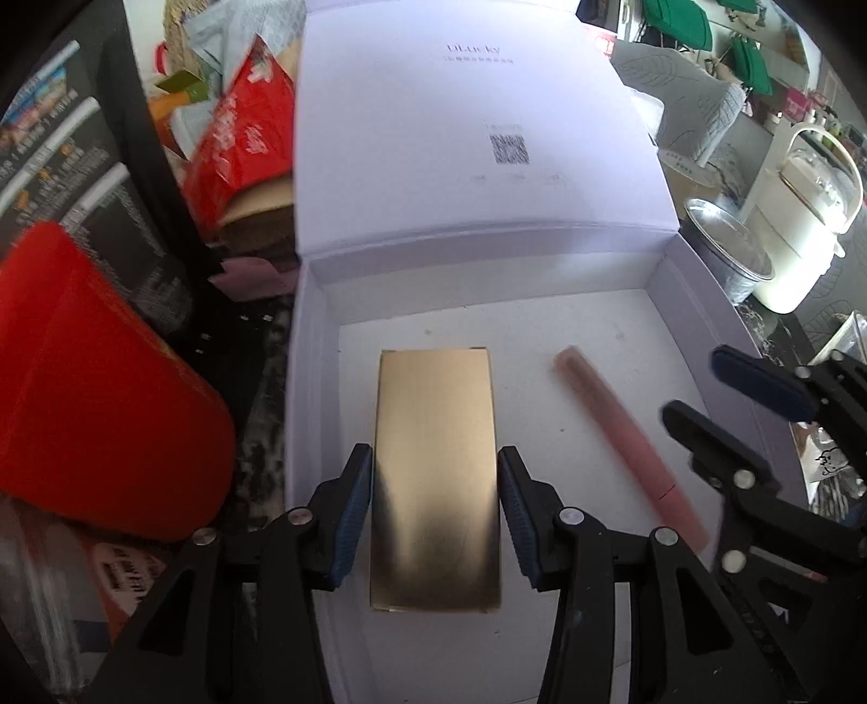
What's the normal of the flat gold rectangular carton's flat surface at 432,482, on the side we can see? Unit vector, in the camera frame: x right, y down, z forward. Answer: x=-0.01, y=-0.52, z=-0.85
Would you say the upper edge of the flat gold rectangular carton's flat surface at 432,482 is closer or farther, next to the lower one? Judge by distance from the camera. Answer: farther
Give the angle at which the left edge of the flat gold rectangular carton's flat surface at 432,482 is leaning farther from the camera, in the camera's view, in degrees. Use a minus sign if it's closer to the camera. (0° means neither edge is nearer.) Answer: 1
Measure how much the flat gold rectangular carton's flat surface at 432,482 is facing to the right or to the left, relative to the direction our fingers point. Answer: 2° left
